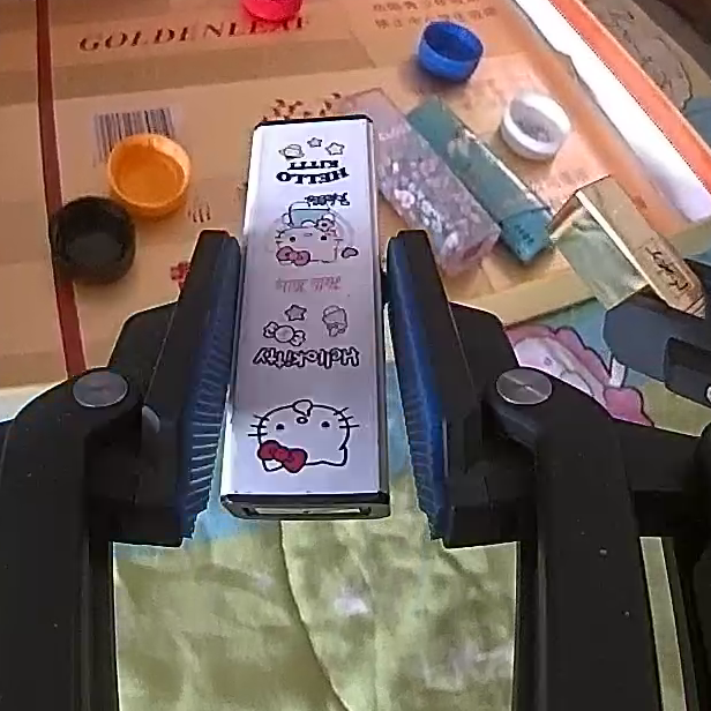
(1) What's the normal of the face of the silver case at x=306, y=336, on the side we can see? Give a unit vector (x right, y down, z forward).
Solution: [-0.04, -0.45, -0.89]
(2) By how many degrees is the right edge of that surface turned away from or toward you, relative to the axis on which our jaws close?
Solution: toward by 5 degrees
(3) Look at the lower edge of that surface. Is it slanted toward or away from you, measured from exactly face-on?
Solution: toward
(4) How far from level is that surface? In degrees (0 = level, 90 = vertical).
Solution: 12 degrees
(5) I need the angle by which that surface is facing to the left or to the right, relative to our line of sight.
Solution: left by 6 degrees
